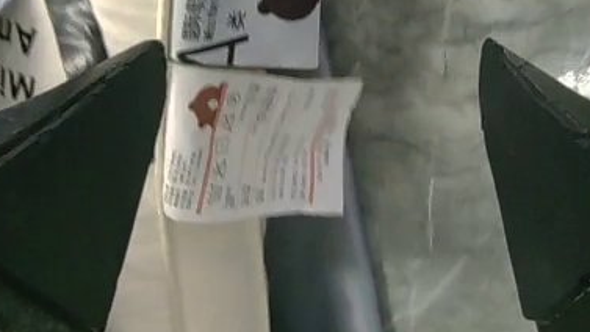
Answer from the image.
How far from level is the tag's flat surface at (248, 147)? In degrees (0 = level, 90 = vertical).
75 degrees
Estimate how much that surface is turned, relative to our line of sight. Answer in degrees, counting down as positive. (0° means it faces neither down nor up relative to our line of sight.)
28
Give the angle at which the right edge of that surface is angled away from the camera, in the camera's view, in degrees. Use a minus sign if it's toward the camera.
31
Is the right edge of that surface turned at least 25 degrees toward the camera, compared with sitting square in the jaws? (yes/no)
no
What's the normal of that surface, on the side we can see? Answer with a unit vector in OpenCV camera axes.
[0.53, 0.43, -0.73]
